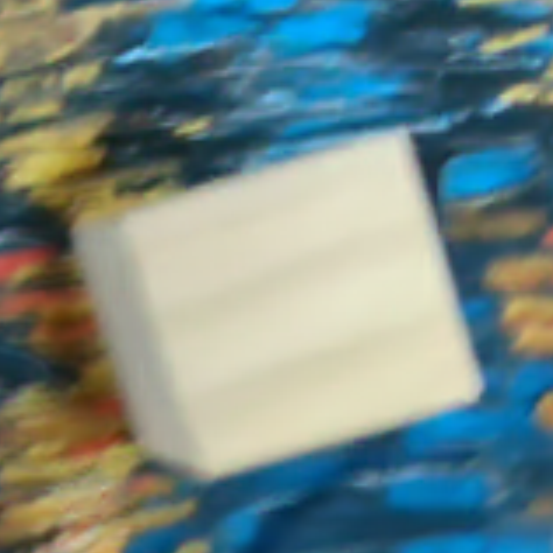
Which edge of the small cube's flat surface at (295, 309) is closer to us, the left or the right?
The left edge
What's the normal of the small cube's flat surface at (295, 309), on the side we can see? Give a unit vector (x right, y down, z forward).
(0.30, 0.00, -0.96)
